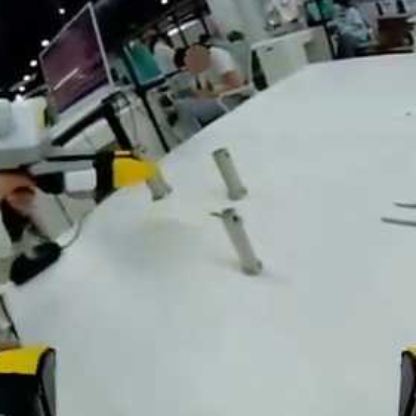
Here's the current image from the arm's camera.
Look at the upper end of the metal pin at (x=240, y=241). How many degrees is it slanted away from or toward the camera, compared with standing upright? 0 deg.
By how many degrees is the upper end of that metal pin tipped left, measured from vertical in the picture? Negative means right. 23
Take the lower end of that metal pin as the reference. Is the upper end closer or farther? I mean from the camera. Closer.
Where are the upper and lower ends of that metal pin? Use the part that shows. (x=226, y=207) and (x=255, y=275)
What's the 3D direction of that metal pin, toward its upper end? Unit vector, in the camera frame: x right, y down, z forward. (-0.37, -0.80, -0.46)
